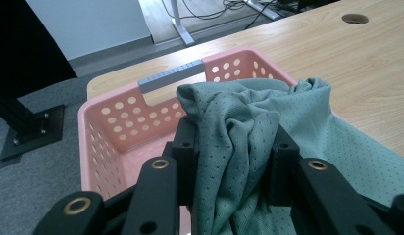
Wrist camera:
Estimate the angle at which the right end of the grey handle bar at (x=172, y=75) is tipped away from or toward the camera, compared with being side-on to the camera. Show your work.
Ends: right (x=204, y=64); left (x=140, y=87)
Axis, left to right (right, down, forward): x=0.91, y=-0.38, z=0.17
Result: away by 7°
